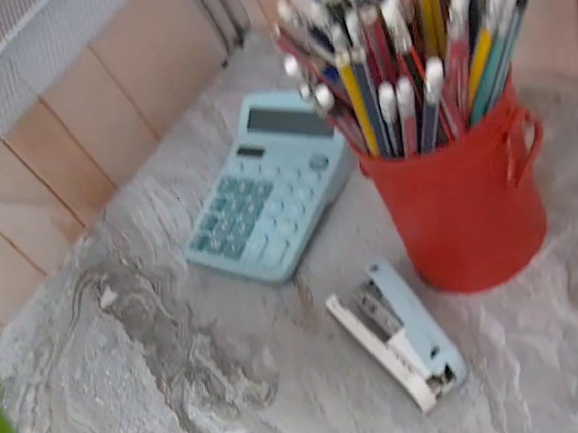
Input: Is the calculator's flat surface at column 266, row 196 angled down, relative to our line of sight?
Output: No
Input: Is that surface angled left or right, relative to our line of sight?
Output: Left
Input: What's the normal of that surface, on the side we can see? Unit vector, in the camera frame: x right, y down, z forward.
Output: x=-0.51, y=-0.53, z=-0.68
